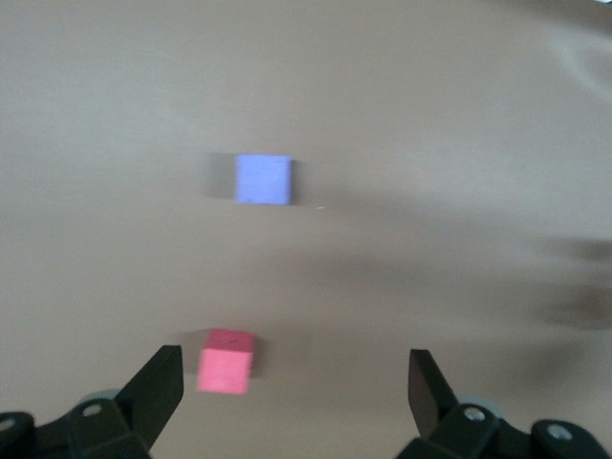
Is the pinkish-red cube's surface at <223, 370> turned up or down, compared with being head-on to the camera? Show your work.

Normal (right, down, forward): x=0.10, y=0.18, z=-0.98
Result: Down.

